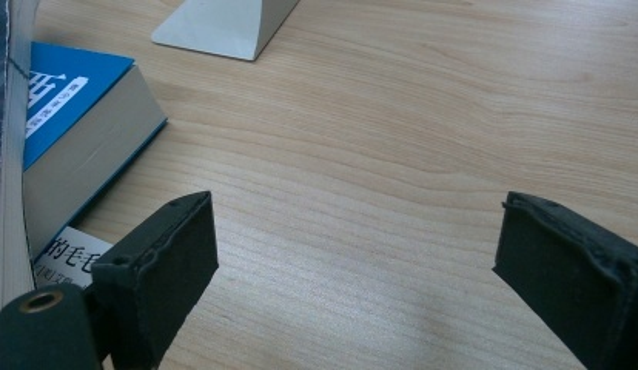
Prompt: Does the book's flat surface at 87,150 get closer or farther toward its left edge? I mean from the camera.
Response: closer

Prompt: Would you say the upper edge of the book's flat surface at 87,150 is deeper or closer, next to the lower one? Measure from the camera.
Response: closer

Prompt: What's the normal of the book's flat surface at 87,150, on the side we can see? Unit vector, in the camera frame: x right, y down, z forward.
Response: [0.94, 0.30, -0.17]

